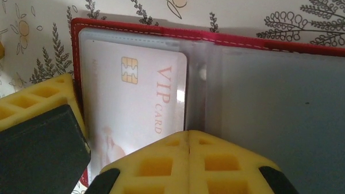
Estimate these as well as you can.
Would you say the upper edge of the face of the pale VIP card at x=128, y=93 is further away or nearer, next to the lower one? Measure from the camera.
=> Nearer
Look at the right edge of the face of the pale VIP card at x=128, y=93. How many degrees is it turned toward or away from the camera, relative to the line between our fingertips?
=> Toward by 25 deg
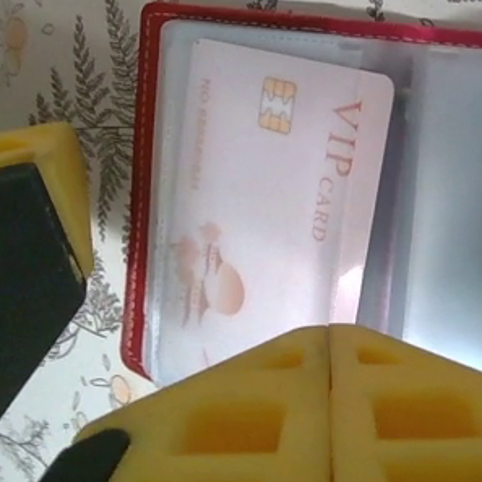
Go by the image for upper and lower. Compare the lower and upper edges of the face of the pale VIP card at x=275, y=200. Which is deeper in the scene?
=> Lower
